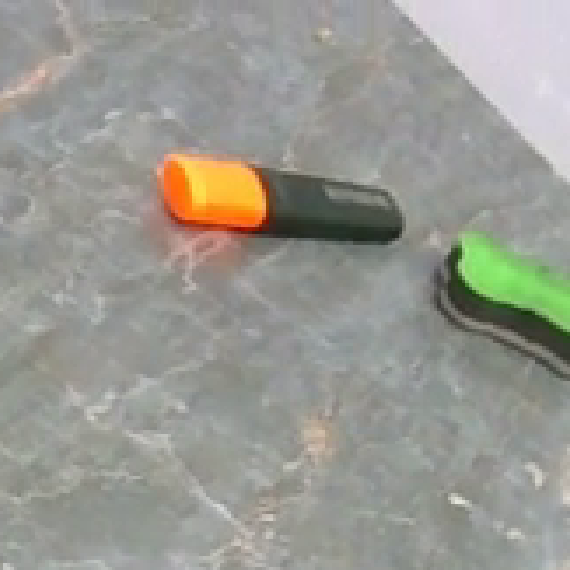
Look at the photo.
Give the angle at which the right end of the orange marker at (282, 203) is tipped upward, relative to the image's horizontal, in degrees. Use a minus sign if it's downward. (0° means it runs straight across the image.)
-8
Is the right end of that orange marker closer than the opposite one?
No
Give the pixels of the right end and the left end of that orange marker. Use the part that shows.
(404, 221) and (160, 187)
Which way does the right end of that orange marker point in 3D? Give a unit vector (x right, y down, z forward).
x=0.80, y=0.08, z=0.60
